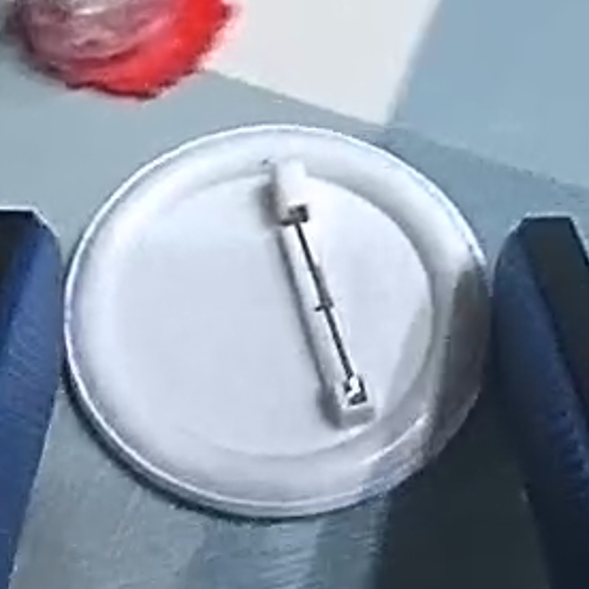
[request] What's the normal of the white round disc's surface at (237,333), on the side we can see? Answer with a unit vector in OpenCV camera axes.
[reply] (0.01, -0.42, -0.91)
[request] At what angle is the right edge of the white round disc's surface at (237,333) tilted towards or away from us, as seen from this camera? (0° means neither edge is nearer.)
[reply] towards us by 2°
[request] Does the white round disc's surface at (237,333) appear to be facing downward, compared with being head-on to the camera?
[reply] no
